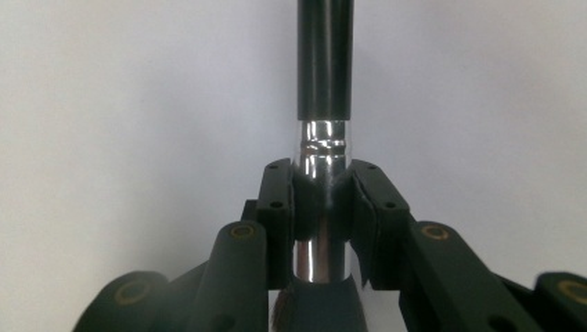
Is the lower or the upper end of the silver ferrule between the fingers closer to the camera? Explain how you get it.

Ends: lower x=320, y=282; upper x=326, y=120
Axis, upper to lower (right, down, forward): [-0.02, 0.98, 0.18]
Result: Upper

